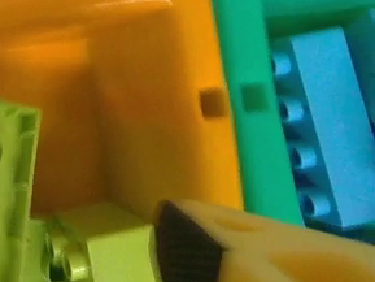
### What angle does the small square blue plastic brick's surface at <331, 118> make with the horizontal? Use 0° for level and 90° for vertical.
2 deg

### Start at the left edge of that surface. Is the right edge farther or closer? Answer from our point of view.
farther

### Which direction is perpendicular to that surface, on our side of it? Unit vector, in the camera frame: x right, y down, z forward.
x=0.40, y=0.05, z=-0.91

